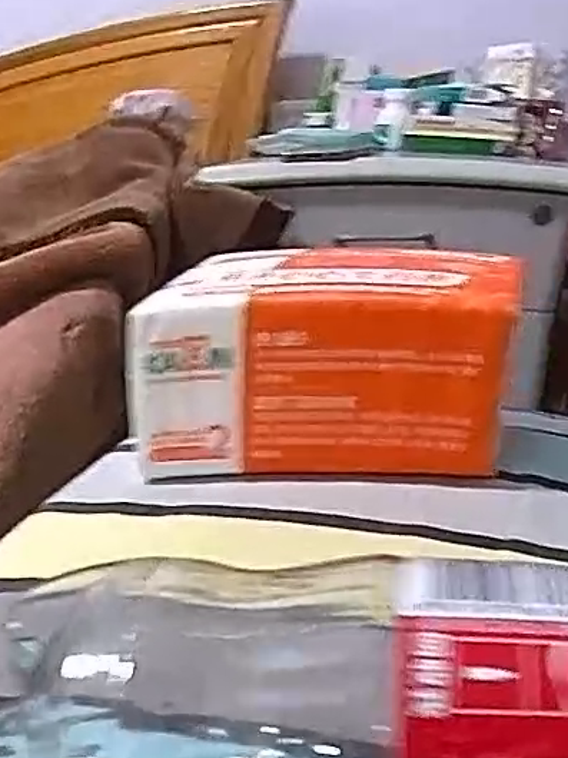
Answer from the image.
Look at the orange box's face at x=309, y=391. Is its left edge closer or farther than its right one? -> Farther
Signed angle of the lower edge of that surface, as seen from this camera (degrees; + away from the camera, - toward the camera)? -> 17
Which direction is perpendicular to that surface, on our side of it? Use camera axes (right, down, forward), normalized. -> (-0.25, 0.27, -0.93)
